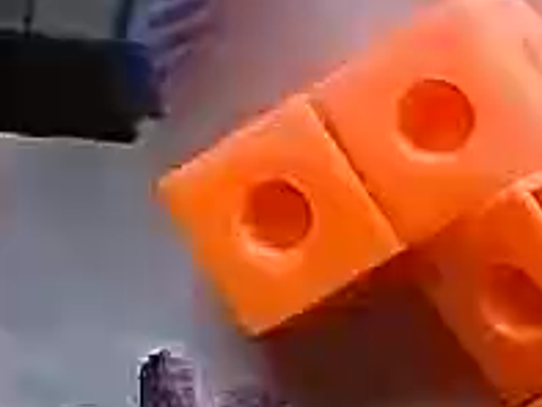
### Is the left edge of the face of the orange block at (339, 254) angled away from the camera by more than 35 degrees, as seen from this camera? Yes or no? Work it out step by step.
Normal (right, down, forward): [-0.45, 0.09, -0.89]
Result: No

